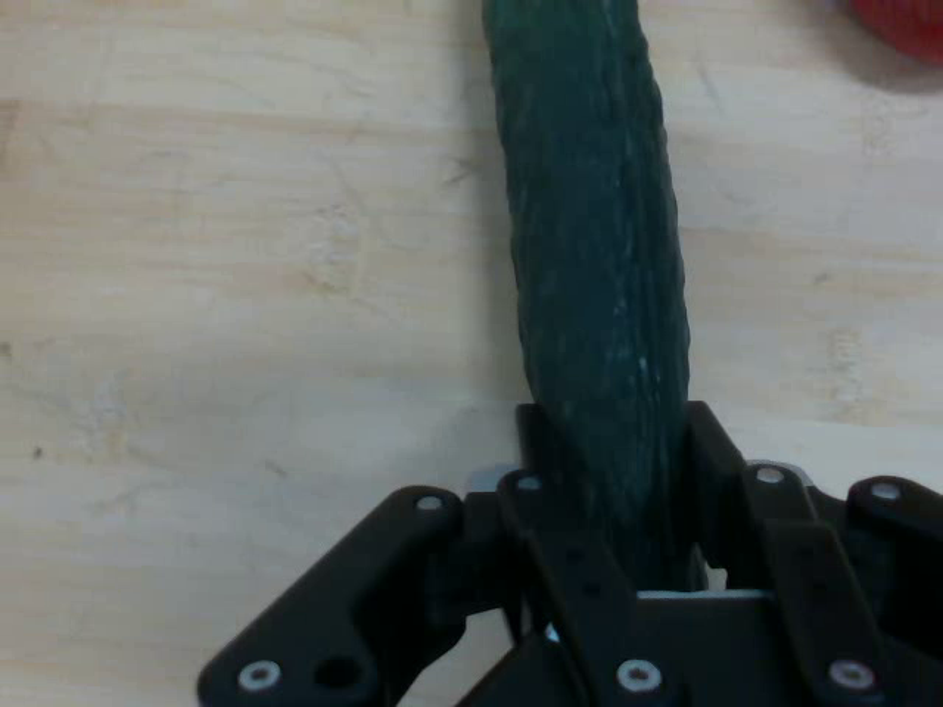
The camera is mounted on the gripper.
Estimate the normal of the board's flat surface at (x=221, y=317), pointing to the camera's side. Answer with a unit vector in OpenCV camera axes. (-0.03, -0.25, -0.97)
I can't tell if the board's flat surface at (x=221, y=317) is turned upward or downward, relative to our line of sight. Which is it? Upward
